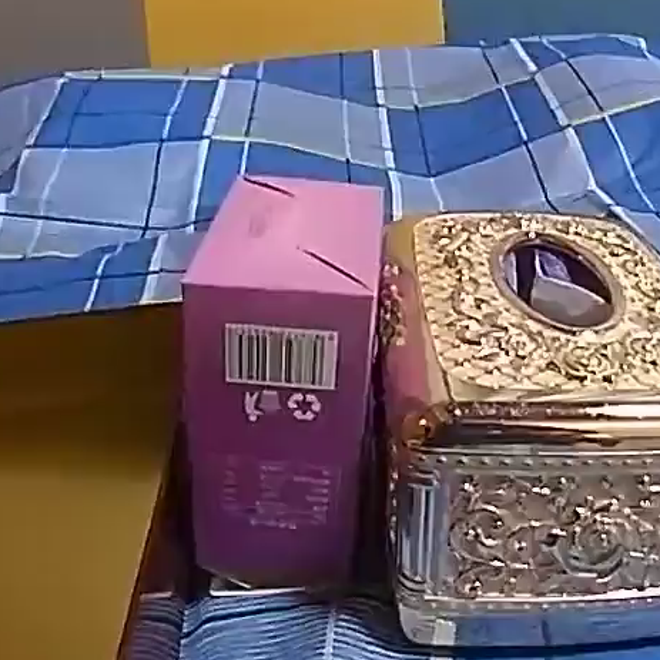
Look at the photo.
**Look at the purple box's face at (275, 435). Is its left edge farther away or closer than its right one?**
farther away

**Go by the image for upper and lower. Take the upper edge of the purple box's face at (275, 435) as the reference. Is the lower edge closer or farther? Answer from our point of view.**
farther

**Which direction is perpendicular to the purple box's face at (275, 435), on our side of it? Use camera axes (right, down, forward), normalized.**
x=-0.08, y=0.46, z=-0.88

